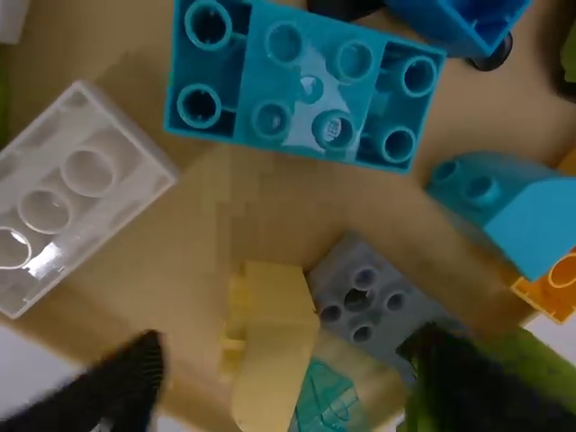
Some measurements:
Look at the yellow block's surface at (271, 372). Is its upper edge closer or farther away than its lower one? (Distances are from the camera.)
Closer.
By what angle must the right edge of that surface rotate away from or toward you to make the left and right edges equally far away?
Turn it toward me by 6°.
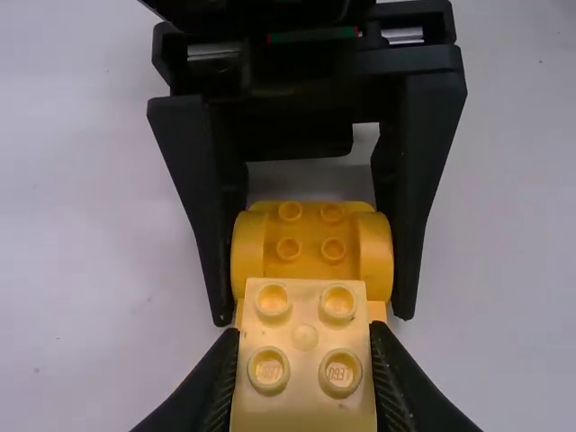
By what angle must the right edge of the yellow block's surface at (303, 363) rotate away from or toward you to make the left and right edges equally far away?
0°.
